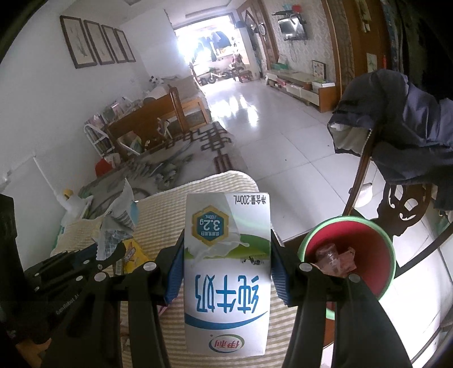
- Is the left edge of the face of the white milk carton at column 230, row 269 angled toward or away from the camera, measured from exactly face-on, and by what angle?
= 5 degrees away
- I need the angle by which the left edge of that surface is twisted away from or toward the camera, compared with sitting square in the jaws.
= 6 degrees away
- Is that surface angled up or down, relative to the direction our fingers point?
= up
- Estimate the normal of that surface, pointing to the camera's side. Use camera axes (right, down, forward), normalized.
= x=-0.10, y=-0.40, z=-0.91
